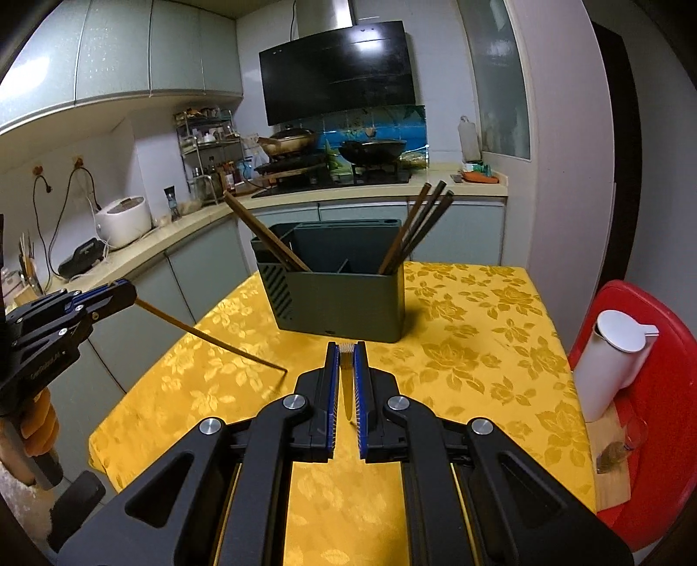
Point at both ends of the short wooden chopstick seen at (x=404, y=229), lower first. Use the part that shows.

(x=379, y=274) and (x=428, y=183)

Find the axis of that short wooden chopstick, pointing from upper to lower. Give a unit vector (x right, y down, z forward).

[-0.25, 0.59, 0.77]

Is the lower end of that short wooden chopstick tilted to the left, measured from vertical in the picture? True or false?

true

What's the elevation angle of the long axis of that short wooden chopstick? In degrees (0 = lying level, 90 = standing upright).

58 degrees

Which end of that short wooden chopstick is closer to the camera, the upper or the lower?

upper

